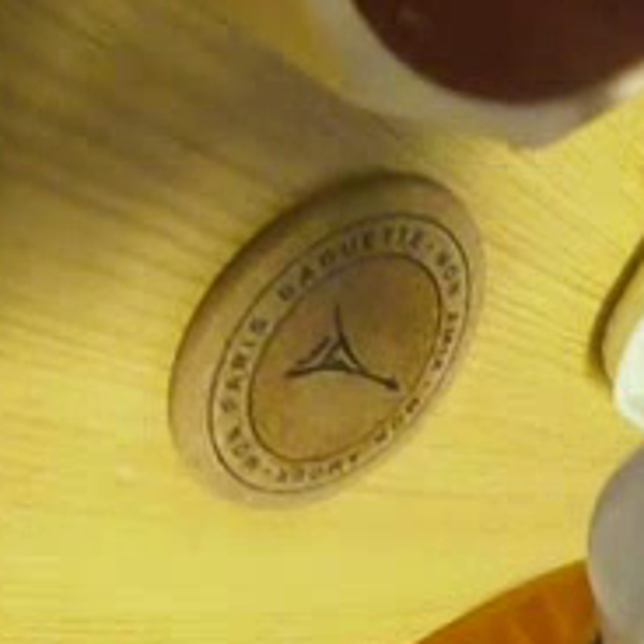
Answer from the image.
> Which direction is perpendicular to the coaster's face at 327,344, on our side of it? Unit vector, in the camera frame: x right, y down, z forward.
(0.65, 0.43, -0.62)
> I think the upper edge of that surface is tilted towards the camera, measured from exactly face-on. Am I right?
yes
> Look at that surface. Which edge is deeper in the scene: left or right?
right
